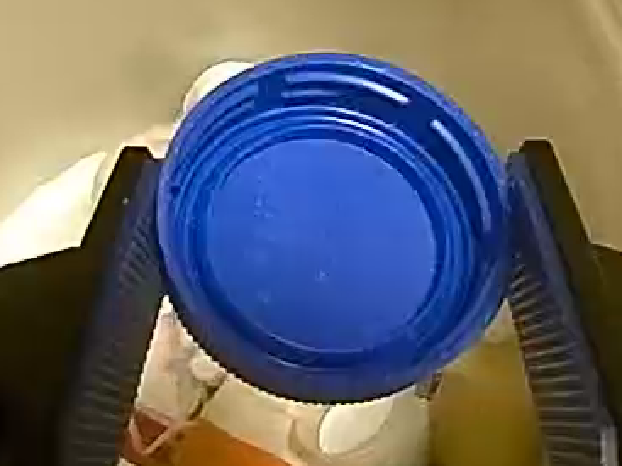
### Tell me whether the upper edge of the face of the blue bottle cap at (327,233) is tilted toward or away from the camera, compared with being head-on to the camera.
away from the camera

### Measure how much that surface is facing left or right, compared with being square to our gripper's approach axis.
0 deg

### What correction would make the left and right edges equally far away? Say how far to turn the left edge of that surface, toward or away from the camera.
0 deg

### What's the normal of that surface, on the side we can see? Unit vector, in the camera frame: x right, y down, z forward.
x=-0.02, y=-0.19, z=-0.98

